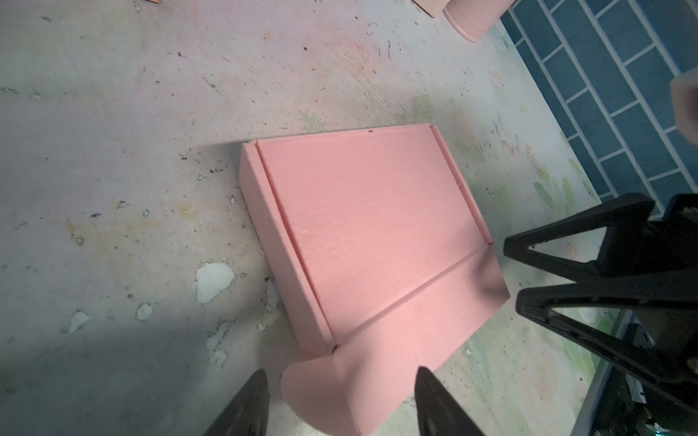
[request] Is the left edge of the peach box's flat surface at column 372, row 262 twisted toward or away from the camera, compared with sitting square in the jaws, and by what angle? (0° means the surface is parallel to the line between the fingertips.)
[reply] 26° toward
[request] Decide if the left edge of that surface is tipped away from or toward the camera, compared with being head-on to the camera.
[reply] toward
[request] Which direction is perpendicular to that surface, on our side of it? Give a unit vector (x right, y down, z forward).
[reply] [0.48, -0.37, -0.80]
